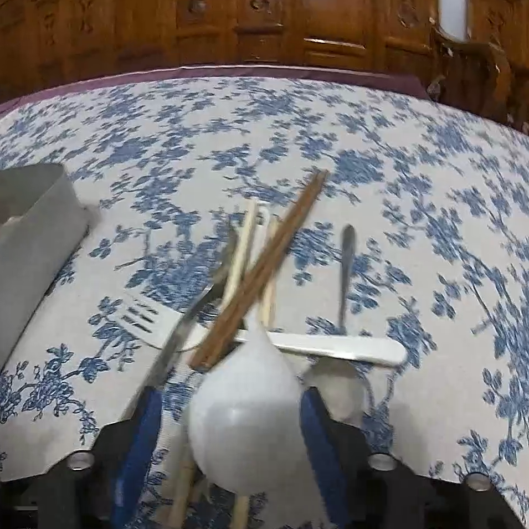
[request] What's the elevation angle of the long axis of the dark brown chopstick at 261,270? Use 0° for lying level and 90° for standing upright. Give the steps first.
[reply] Ends: upper 325,170; lower 197,371
Axis, lower to upper (right, down, forward): (0.38, -0.60, 0.70)
Up: (0.00, -0.69, -0.72)
Result: 5 degrees
